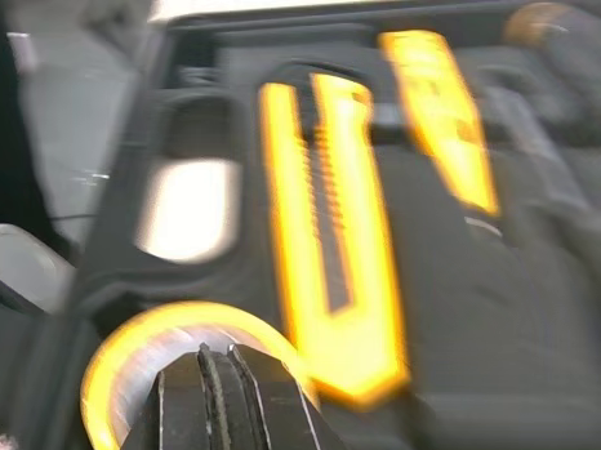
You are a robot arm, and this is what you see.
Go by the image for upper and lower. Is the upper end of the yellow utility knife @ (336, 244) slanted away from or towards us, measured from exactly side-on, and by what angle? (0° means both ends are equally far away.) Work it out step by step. Ends: upper (310, 72); lower (359, 408)
Axis, lower to upper (right, down, forward): [-0.07, -0.67, 0.74]
Result: 51° away.
